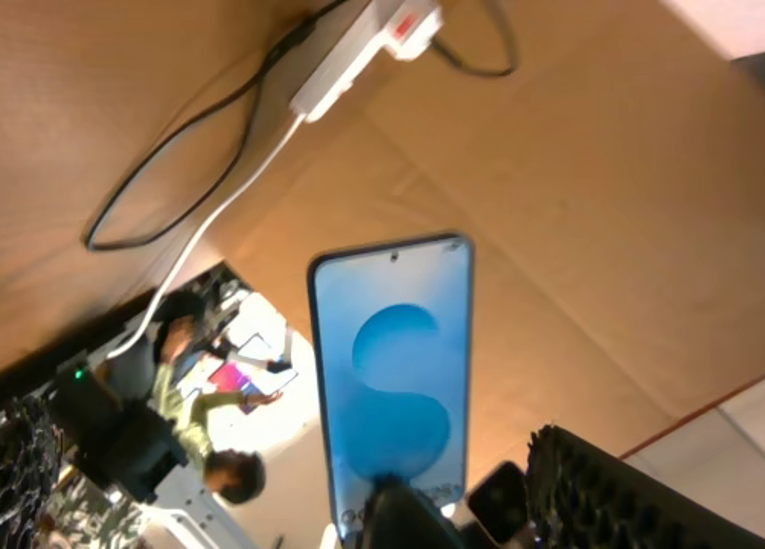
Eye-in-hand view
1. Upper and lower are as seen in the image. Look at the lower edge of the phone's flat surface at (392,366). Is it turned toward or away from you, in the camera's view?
Away from me.
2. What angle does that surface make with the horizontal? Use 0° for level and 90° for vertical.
72°.
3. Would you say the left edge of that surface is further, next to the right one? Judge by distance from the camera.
No.
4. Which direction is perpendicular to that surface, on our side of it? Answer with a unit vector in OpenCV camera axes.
x=0.28, y=0.32, z=-0.90
